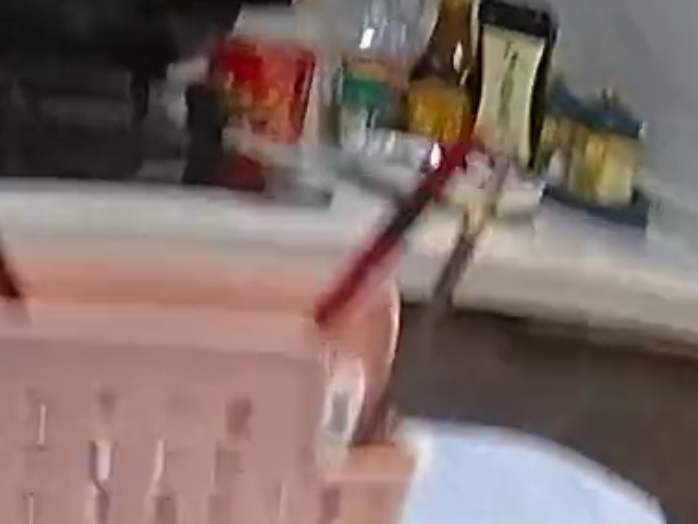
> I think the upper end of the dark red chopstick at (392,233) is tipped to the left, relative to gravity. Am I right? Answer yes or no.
No
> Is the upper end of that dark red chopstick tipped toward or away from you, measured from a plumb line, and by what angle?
Away from me by 7°
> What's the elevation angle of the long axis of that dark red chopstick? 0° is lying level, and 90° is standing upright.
62°
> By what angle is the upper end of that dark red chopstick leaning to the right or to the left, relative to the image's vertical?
To the right by 39°
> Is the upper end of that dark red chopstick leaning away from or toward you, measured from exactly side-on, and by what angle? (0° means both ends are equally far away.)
Toward me by 4°
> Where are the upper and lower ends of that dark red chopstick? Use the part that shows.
(466,141) and (315,325)
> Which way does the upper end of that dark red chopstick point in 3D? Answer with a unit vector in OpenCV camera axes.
(0.64, -0.76, -0.11)
